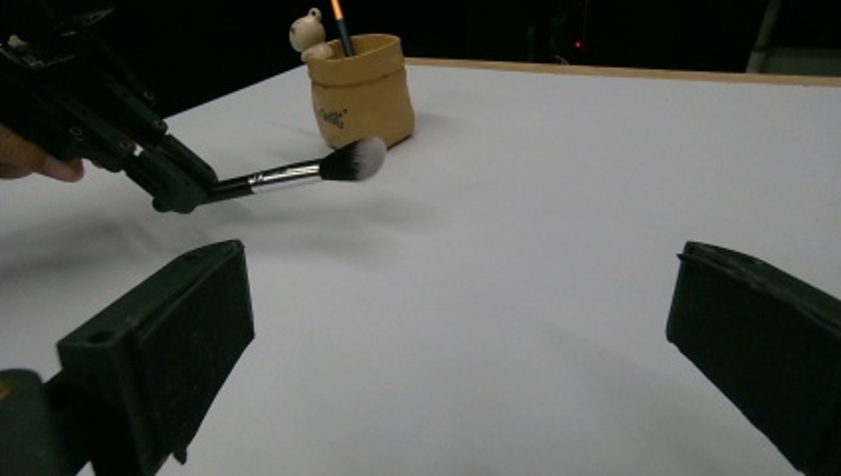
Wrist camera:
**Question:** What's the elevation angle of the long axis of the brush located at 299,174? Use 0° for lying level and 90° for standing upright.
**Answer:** 8°

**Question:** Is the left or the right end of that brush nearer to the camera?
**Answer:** Right

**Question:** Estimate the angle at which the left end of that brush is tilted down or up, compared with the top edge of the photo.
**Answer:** 12° down

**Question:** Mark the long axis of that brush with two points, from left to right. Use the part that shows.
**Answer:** 203,194 and 387,155

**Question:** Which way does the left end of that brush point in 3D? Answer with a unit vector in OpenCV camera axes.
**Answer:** [-0.95, 0.13, 0.30]

